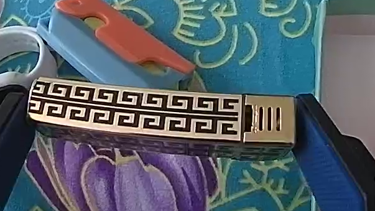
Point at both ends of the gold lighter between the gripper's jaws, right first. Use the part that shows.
[298, 128] and [27, 102]

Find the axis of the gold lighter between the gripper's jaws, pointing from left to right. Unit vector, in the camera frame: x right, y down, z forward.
[1.00, 0.09, 0.00]

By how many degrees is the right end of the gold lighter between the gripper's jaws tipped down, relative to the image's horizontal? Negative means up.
5

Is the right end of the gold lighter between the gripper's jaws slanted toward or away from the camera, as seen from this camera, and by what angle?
4° toward

